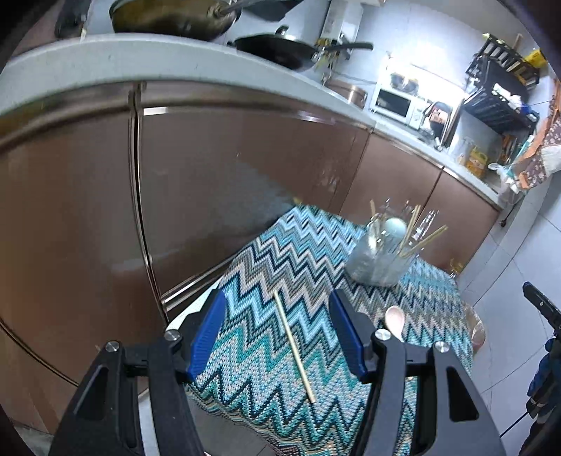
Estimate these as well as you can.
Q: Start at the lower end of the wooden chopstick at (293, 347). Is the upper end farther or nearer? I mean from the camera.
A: Farther.
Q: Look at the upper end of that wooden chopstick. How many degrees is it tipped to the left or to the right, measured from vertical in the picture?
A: Left by 19°.
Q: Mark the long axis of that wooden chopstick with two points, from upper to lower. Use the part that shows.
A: (274, 290) and (313, 403)
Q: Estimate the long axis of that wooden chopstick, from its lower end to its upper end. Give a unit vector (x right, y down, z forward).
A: [-0.28, -0.60, 0.75]
